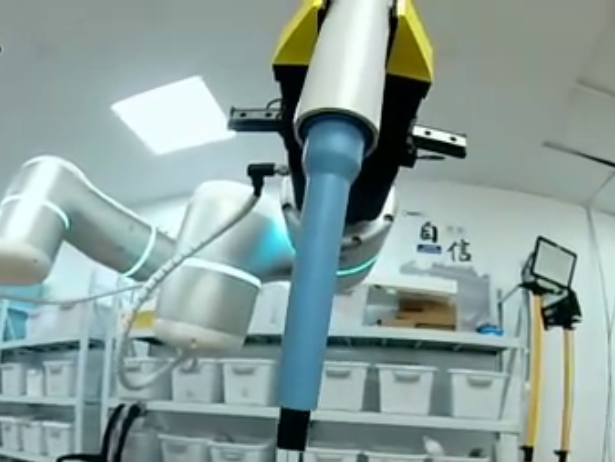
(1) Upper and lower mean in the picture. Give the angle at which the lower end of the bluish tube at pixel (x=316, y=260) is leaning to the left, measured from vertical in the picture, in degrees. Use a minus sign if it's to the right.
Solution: 9
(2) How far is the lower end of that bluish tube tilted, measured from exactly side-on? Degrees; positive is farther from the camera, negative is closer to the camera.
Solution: -22
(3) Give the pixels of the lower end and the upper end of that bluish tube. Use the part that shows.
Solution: (x=294, y=409) and (x=341, y=114)
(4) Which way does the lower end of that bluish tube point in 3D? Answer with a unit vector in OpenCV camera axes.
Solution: x=-0.14, y=0.91, z=-0.39
